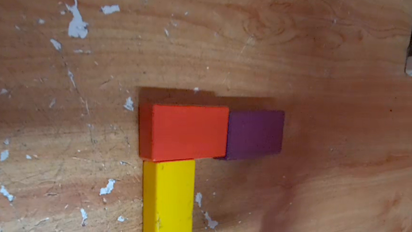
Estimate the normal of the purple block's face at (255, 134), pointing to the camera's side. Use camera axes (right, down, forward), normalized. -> x=0.71, y=0.00, z=-0.70
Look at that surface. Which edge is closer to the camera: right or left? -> Left.
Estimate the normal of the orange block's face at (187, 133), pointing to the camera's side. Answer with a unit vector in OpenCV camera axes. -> x=0.70, y=-0.01, z=-0.71
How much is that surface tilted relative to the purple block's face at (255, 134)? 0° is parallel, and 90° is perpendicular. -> 1 degree.
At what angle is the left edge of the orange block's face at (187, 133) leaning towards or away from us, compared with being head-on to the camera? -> 42 degrees towards.
